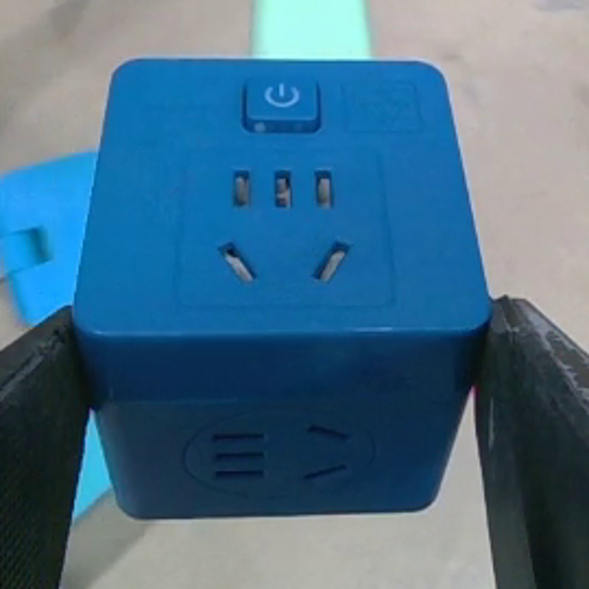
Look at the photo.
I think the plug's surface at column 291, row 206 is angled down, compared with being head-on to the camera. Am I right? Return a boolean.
False
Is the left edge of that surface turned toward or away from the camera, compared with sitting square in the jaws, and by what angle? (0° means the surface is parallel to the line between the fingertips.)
Toward the camera by 3°
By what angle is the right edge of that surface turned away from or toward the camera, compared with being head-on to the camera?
Away from the camera by 2°
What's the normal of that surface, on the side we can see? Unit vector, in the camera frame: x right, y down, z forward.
(0.03, -0.55, -0.83)
